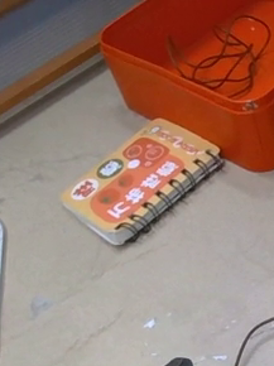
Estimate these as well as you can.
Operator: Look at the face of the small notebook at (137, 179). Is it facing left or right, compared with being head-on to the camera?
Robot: Left.
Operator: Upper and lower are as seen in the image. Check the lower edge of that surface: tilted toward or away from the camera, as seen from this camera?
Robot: Toward the camera.
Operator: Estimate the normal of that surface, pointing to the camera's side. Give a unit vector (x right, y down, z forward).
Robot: x=-0.38, y=-0.71, z=-0.59
